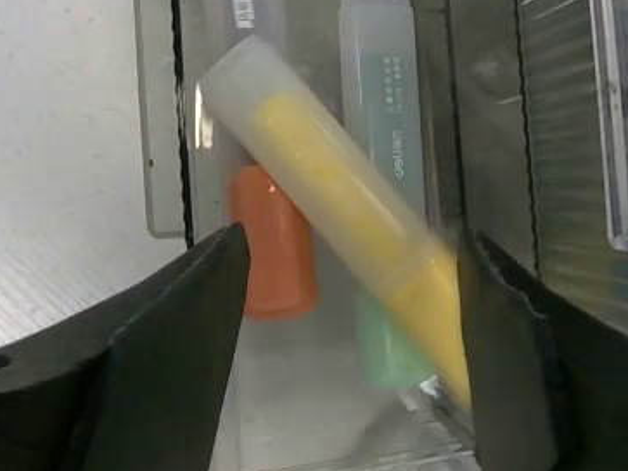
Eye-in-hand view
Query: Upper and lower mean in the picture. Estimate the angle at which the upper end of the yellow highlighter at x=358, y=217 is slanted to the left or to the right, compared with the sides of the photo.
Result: To the left by 39 degrees.
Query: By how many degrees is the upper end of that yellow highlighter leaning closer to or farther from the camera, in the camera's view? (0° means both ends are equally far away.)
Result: Farther from the camera by 2 degrees.
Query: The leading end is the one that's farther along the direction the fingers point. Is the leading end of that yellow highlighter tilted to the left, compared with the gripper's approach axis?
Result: Yes.
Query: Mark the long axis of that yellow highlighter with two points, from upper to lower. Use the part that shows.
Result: x=226, y=53 and x=493, y=384
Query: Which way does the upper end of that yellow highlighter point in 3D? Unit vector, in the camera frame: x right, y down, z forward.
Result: x=-0.62, y=-0.78, z=0.06
